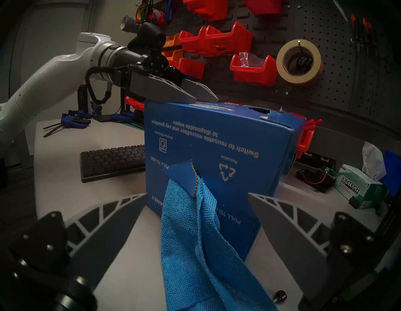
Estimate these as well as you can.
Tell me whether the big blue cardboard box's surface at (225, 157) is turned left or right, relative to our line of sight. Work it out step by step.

Normal (right, down, forward): (-0.60, 0.22, -0.77)
Result: Left

